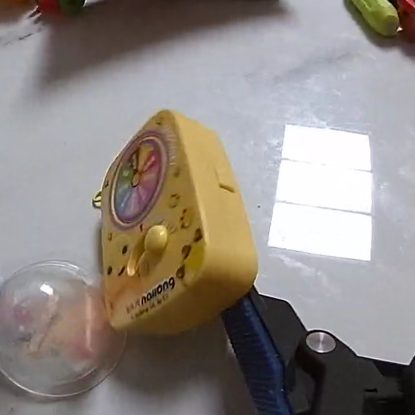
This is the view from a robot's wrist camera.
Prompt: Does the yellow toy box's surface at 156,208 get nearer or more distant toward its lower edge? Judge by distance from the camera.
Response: Nearer

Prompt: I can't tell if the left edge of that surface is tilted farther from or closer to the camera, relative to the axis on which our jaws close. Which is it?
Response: Farther from the camera

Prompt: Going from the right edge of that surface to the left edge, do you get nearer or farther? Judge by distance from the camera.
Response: Farther

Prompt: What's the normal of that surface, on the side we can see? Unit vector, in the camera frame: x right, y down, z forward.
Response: [-0.73, -0.26, -0.63]

